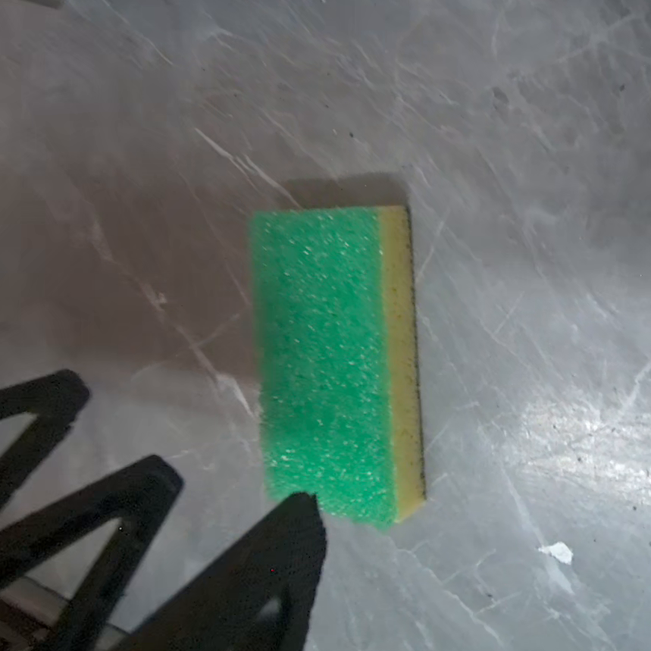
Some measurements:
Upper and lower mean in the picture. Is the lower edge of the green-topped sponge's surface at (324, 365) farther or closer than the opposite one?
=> Farther
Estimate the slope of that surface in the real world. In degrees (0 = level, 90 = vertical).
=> 1°
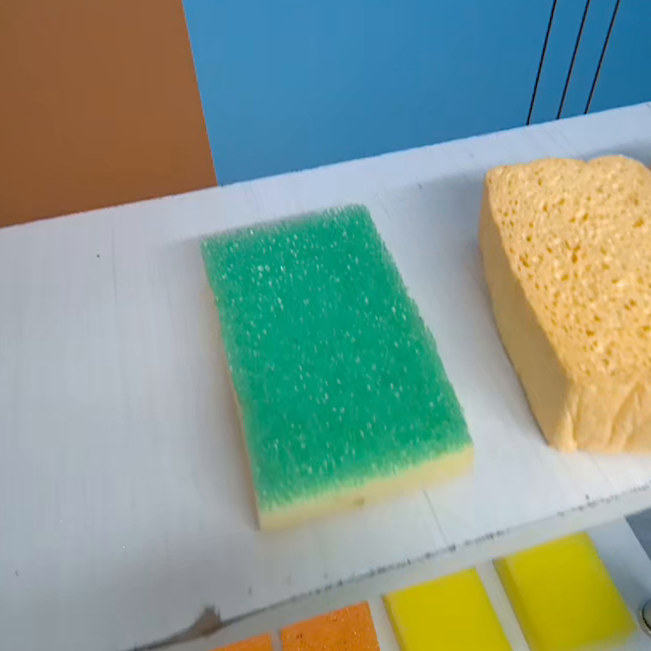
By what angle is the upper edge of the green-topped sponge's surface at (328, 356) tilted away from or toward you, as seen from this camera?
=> 42° away from me
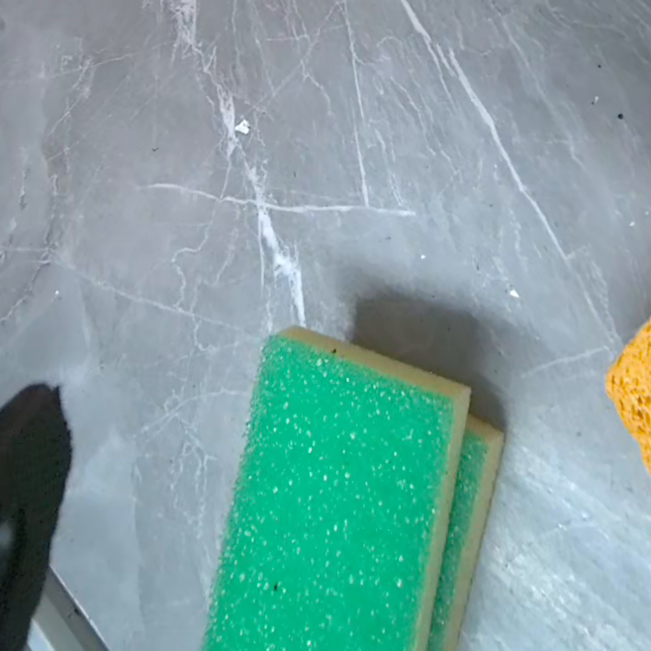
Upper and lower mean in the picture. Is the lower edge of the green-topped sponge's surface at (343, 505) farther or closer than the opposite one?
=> Farther
